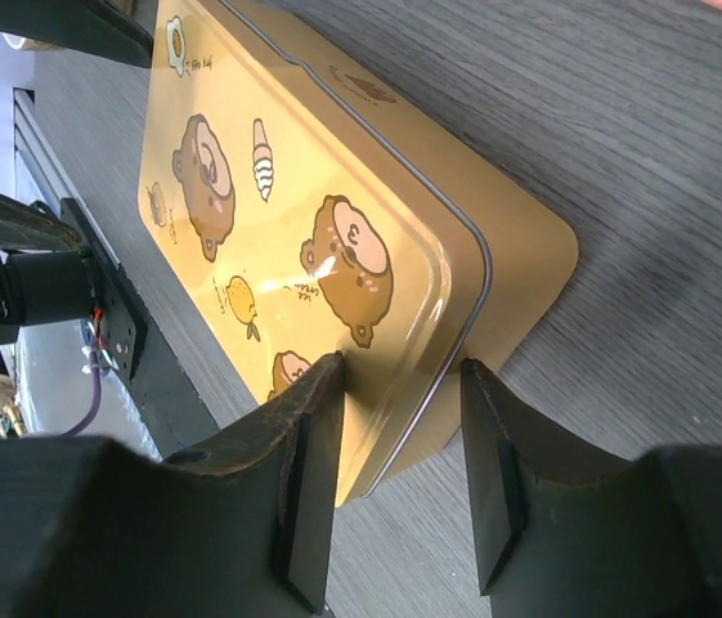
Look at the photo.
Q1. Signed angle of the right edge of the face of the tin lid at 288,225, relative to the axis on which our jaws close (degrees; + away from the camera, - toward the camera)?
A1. -45

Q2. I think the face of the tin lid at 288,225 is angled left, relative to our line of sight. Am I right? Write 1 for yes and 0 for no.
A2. 1

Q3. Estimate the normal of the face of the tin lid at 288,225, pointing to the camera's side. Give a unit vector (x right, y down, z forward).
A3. (-0.78, 0.15, -0.61)

